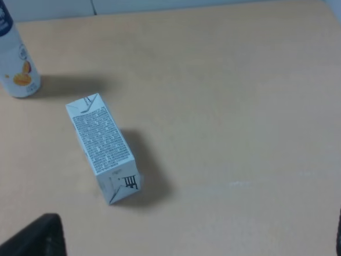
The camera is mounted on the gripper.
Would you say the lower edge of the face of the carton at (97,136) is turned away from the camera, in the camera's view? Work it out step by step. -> Normal (right, down, forward): (-0.02, -0.66, -0.75)
Result: Nope.
